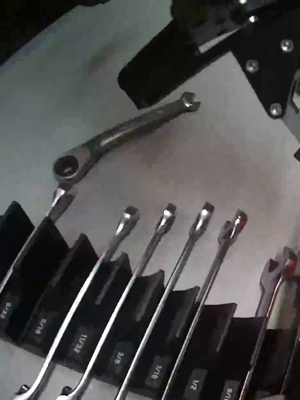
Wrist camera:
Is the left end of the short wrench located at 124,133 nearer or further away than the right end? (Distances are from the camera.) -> nearer
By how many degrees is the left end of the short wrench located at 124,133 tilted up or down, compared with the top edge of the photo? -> down by 28 deg
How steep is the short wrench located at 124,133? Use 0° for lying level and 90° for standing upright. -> 3 deg
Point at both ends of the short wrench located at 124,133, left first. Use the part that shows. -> 53,175 and 197,97
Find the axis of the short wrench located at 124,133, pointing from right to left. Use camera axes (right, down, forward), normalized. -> (-0.71, 0.52, -0.47)
